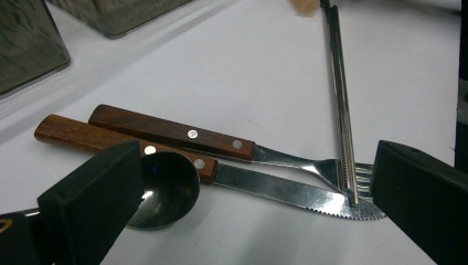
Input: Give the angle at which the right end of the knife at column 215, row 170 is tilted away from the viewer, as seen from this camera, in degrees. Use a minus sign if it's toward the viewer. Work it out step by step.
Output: Ends: right column 384, row 220; left column 41, row 117
Axis, left to right (right, down, forward): x=0.96, y=0.29, z=0.04
Result: 1
